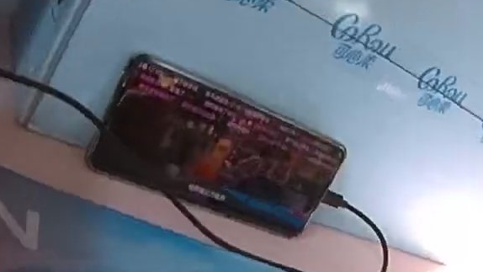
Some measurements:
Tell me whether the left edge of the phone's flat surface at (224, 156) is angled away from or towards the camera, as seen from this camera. towards
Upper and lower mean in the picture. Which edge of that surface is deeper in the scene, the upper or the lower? lower
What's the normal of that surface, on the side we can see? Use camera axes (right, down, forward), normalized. x=0.39, y=0.34, z=-0.86
